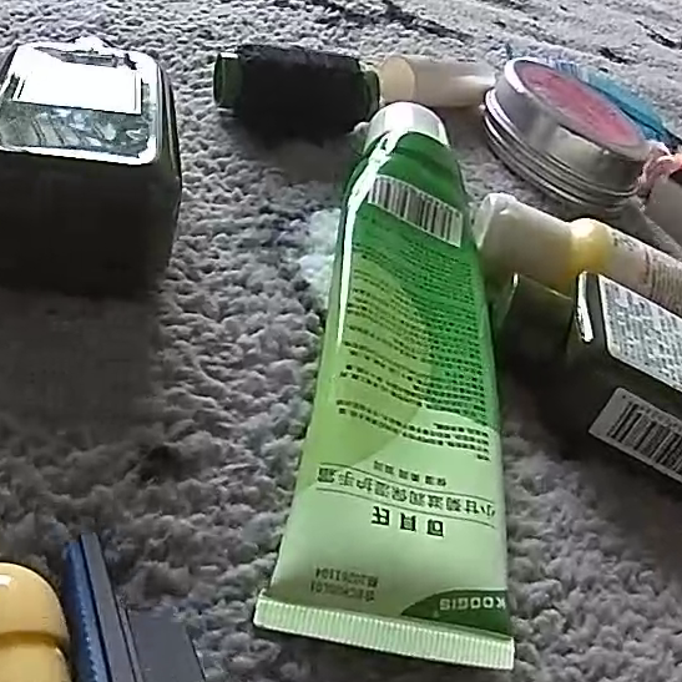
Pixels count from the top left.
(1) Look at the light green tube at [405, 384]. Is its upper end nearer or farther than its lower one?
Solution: Farther
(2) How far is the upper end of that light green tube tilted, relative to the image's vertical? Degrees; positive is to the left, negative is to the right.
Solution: -2
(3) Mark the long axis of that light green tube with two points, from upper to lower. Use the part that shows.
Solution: [397, 104] and [377, 662]
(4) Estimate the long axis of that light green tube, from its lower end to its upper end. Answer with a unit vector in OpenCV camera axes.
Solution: (0.08, -0.69, 0.72)
